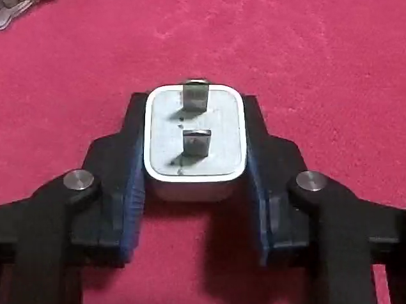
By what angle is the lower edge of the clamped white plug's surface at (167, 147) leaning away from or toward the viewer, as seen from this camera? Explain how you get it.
Normal (right, down, forward): x=0.04, y=-0.35, z=-0.94
Result: toward by 21°
